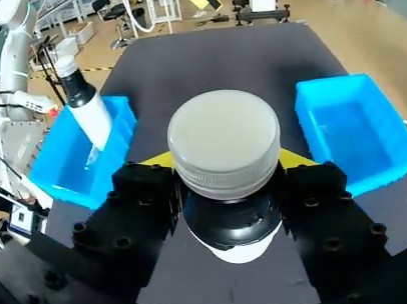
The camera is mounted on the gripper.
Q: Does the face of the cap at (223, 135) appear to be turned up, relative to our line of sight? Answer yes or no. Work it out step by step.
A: Normal (right, down, forward): [-0.18, -0.42, -0.89]
Result: yes
